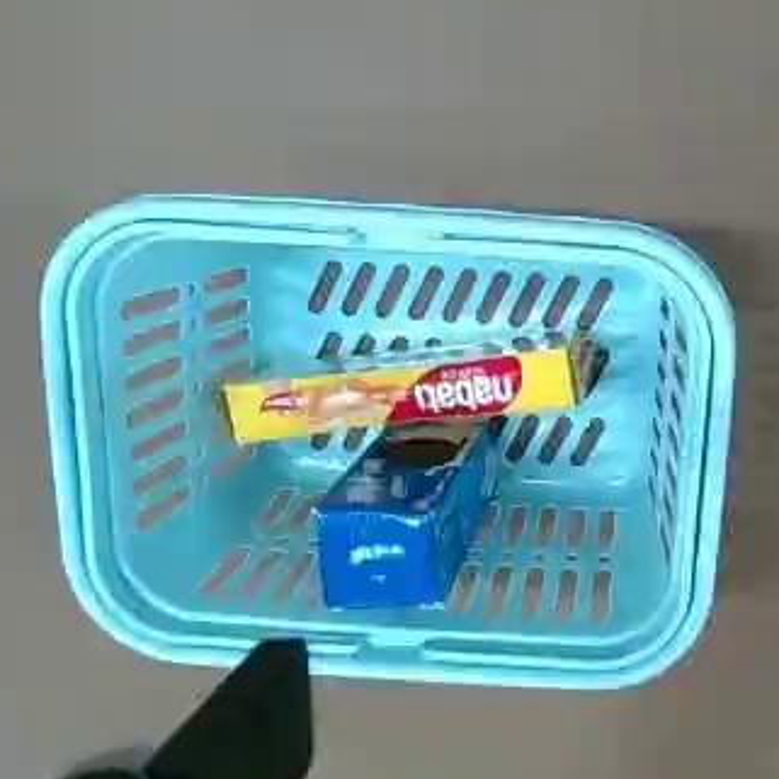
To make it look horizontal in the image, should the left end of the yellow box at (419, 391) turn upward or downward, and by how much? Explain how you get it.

Ends: left (225, 416); right (598, 368)
Result: Turn it up by 7°.

